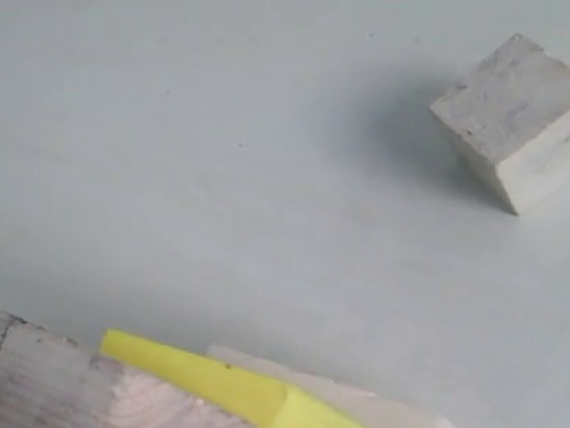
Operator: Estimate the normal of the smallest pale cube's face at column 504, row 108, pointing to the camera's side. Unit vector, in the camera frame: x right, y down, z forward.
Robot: x=-0.46, y=-0.42, z=-0.78
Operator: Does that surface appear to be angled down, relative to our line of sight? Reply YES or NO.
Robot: NO
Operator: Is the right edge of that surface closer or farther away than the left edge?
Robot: closer
